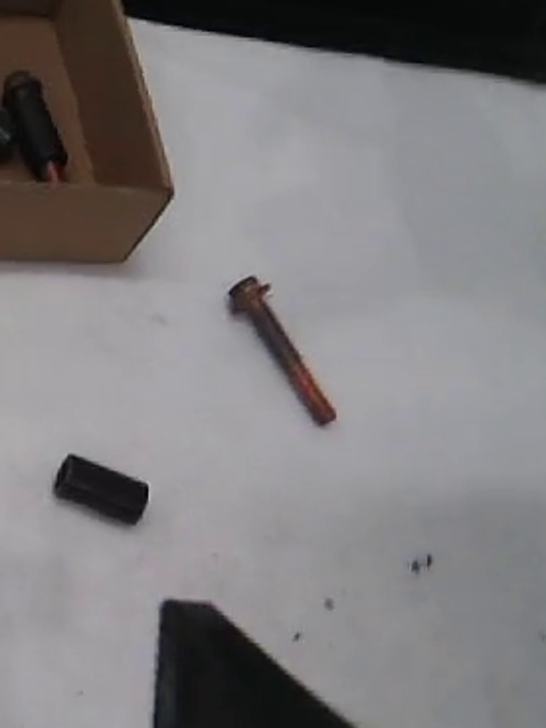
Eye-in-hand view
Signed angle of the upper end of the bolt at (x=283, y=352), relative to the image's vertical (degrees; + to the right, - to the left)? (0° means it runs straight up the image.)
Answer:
-33
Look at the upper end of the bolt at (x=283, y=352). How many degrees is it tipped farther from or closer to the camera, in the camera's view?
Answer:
Farther by 5 degrees
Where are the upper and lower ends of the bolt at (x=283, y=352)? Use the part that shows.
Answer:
(x=239, y=282) and (x=329, y=423)
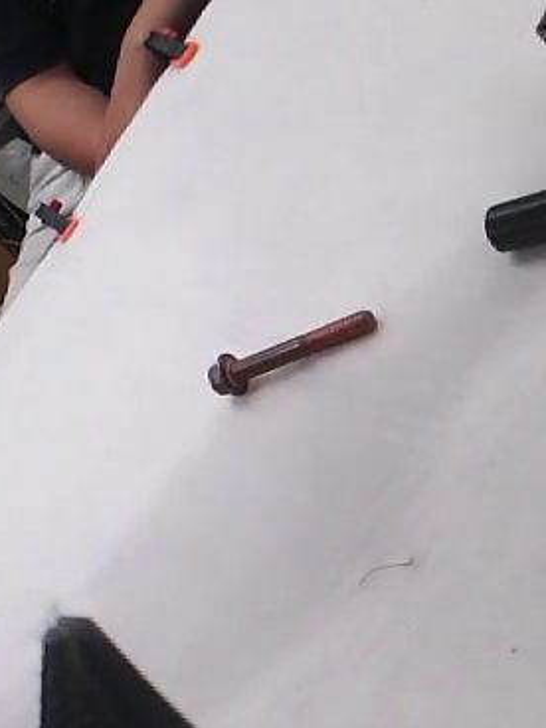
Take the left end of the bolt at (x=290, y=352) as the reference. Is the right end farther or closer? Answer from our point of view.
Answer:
Closer
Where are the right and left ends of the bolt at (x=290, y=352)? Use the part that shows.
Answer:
(x=375, y=317) and (x=210, y=384)
